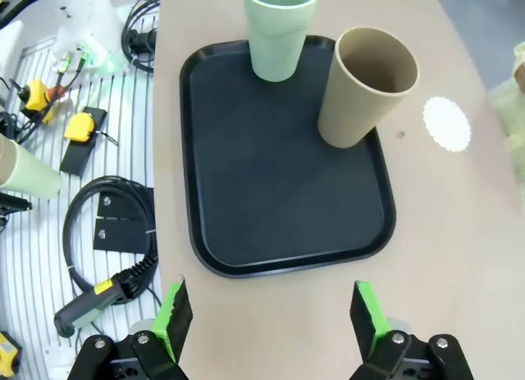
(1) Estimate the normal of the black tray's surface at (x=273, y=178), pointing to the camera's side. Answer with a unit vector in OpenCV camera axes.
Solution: (0.01, -0.24, -0.97)
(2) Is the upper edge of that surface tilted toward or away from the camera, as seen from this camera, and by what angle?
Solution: away by 16°
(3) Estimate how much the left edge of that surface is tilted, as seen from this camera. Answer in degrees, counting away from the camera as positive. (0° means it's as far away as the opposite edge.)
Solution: -3
